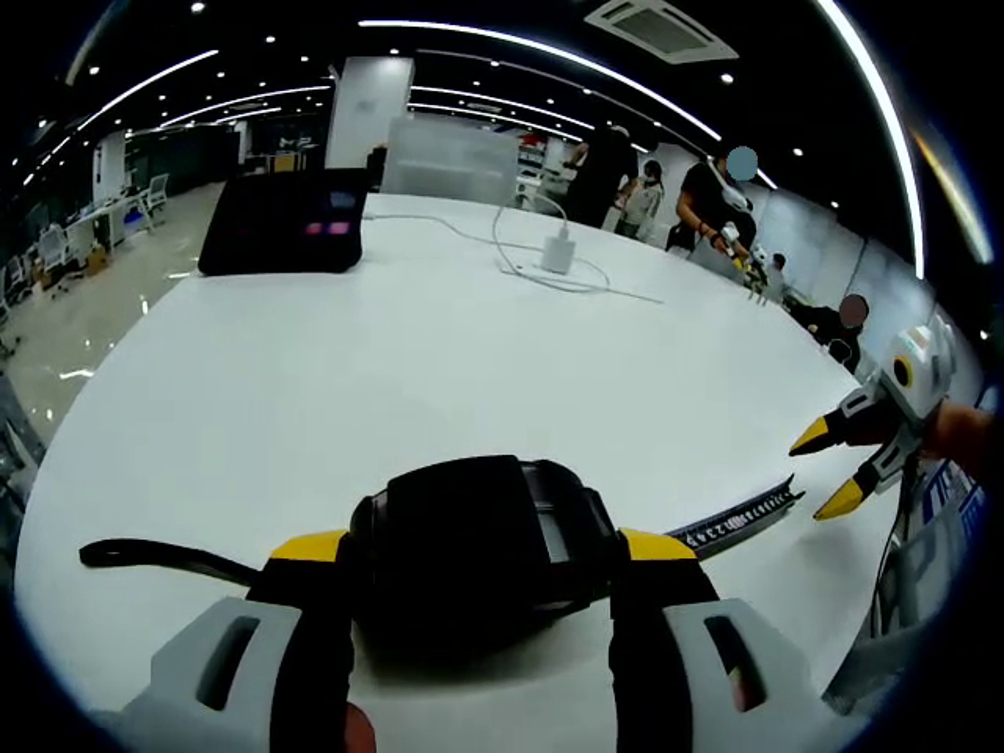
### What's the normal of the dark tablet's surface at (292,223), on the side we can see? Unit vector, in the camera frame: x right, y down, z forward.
x=0.32, y=0.11, z=-0.94

